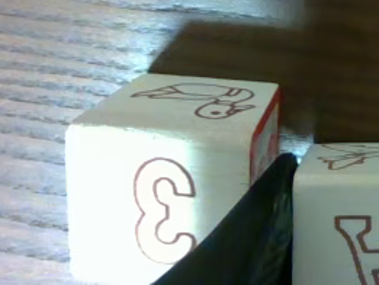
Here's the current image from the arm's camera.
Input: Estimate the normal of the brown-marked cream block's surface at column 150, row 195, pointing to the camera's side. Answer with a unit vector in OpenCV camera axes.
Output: (-0.31, 0.37, -0.87)
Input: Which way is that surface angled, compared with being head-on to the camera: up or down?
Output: down
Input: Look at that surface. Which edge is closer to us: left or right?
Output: the right edge
